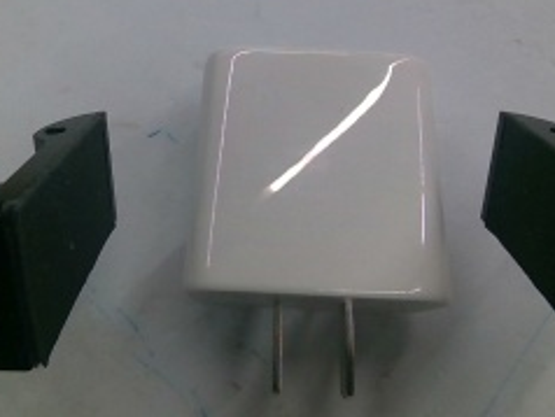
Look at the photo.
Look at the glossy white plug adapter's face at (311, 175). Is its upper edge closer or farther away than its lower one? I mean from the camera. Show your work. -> Normal (right, down, forward): [0.03, -0.25, -0.97]
Result: Farther away.
